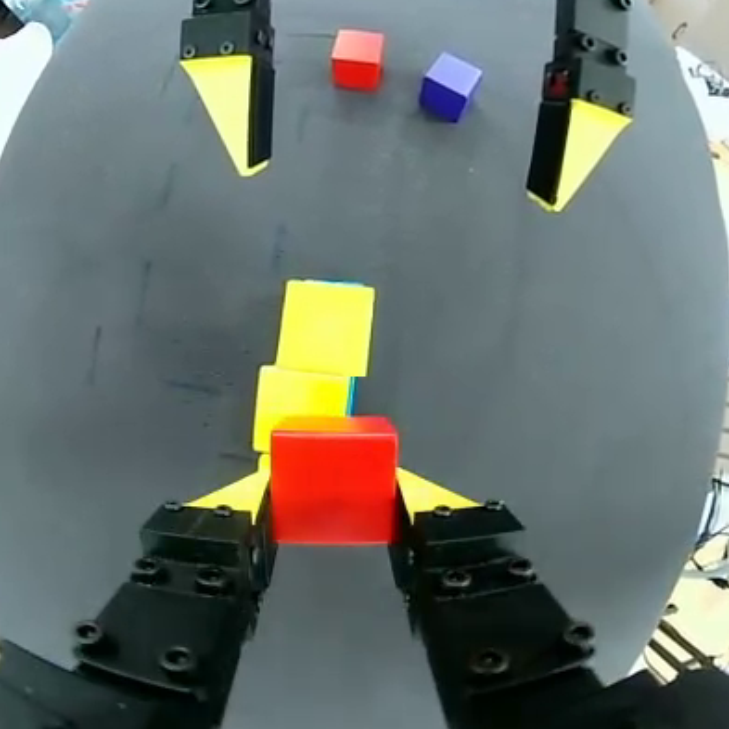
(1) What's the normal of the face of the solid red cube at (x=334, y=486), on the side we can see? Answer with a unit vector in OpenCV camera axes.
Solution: [0.07, 0.07, -1.00]
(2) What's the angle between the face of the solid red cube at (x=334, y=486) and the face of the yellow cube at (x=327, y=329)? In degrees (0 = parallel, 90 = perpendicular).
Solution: 1°
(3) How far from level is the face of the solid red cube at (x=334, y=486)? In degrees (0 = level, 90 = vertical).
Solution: 4°
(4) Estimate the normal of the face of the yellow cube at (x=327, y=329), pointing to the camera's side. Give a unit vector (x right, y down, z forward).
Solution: [0.04, 0.06, -1.00]
